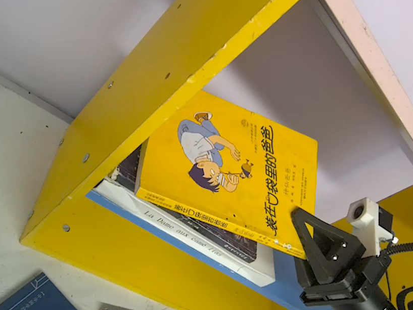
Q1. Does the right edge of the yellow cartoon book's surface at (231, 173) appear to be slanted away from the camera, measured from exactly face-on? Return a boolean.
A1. True

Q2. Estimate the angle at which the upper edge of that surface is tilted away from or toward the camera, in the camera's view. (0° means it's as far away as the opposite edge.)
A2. Away by 28 deg.

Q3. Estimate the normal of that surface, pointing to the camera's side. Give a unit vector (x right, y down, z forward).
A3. [0.41, -0.45, -0.79]

